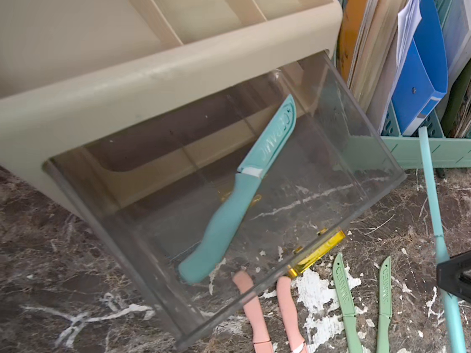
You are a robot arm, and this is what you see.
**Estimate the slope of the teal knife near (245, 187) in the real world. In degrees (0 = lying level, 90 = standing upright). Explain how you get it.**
Ends: lower (191, 284); upper (295, 98)
Axis, upper to lower (right, down, forward): x=-0.47, y=0.79, z=-0.39
Up: x=-0.03, y=-0.43, z=-0.90
Result: 2°

